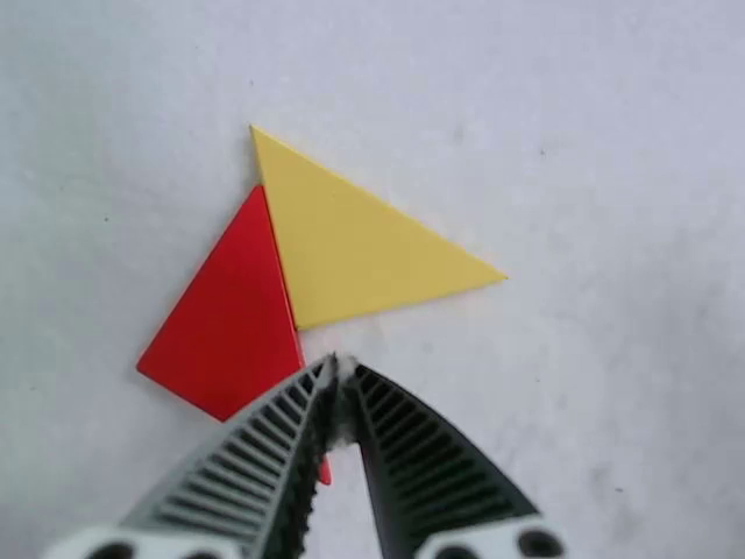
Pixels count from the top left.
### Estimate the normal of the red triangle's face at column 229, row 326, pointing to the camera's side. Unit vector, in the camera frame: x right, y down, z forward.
[0.01, -0.03, -1.00]

